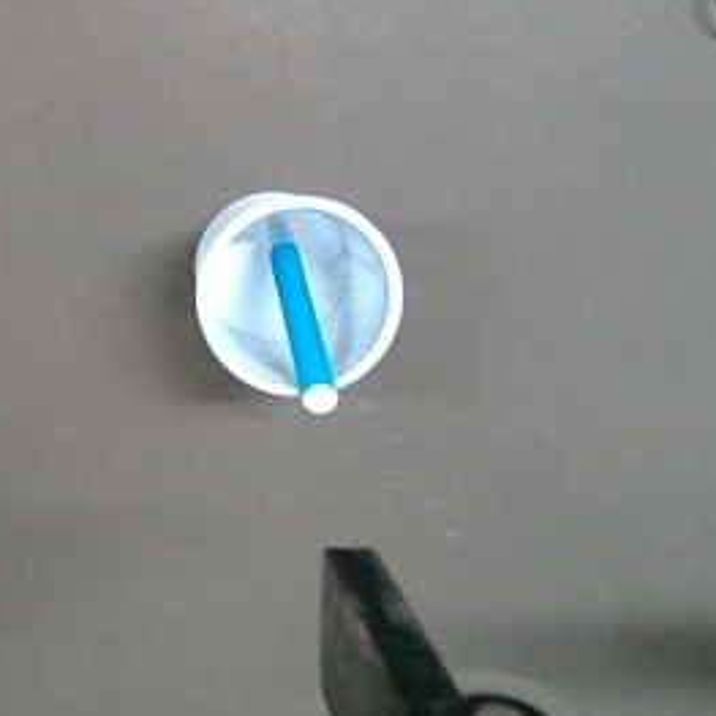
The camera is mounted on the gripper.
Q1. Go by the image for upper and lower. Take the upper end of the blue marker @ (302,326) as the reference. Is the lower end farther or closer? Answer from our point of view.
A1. closer

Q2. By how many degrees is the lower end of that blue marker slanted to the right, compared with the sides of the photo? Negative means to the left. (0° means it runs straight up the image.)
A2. 14

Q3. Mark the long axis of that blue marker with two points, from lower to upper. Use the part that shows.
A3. (324,413) and (281,241)

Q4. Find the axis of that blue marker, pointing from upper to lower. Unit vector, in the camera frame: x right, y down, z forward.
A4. x=0.20, y=0.73, z=-0.65

